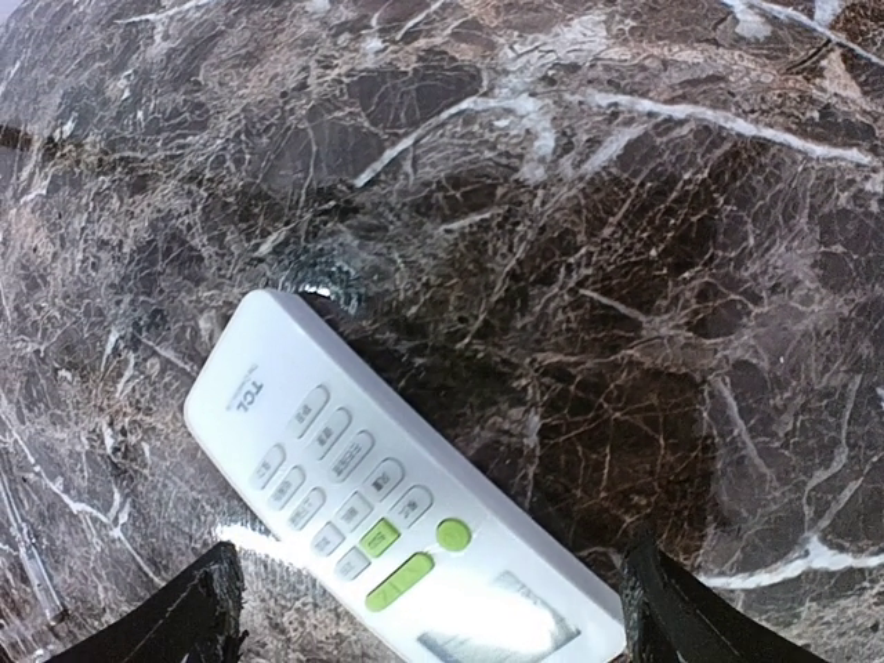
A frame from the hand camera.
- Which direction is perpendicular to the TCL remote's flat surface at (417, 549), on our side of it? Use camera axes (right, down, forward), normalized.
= x=-0.30, y=0.03, z=-0.95
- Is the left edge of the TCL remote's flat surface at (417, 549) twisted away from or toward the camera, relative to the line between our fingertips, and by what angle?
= Away by 19°.
